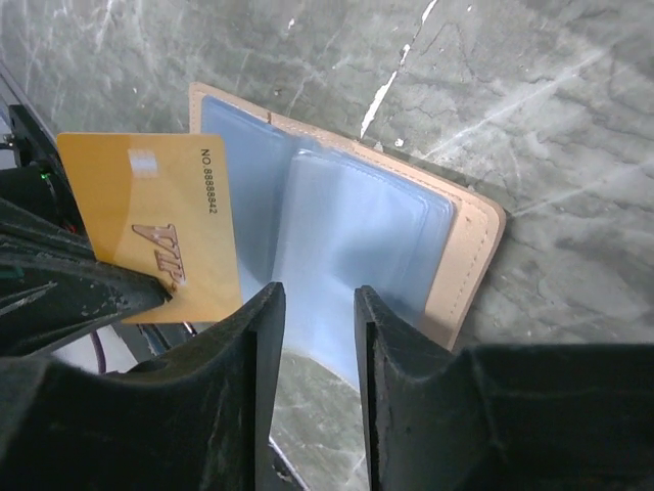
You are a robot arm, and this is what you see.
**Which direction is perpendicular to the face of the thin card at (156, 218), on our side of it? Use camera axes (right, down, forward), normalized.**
(0.06, 0.57, -0.82)

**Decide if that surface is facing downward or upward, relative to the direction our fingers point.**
up

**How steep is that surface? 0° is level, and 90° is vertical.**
46°

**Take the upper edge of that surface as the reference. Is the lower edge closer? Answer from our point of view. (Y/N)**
N

